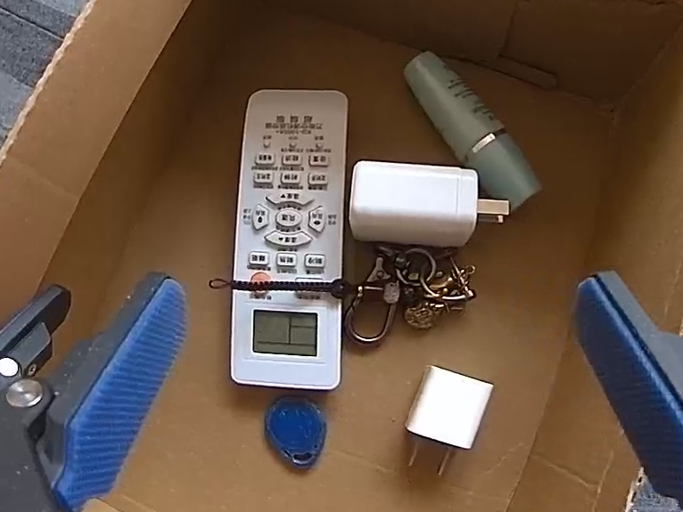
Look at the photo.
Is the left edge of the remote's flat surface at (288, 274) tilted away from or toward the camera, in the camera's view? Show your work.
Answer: Normal (right, down, forward): (-0.07, -0.07, -0.99)
Result: Away.
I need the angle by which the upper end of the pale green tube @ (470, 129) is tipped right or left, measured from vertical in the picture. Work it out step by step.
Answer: Ends: upper (414, 57); lower (524, 202)
Result: Left by 37°.
